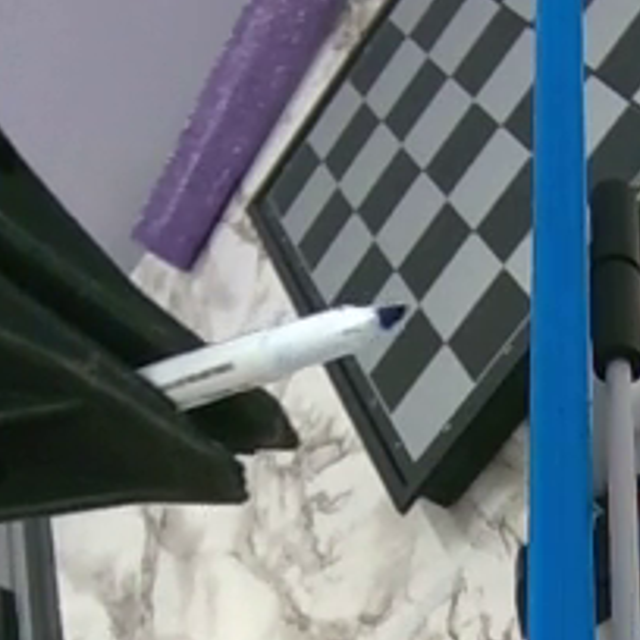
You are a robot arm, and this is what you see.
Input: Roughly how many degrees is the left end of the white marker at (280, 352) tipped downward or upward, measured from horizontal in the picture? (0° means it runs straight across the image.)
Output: Downward by 18 deg.
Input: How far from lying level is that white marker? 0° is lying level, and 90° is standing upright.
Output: 8 deg.
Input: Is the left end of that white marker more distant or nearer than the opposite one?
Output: More distant.
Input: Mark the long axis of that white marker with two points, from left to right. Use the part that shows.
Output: (150, 394) and (407, 311)
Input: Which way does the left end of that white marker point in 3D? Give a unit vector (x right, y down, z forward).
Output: x=-0.67, y=0.24, z=0.70
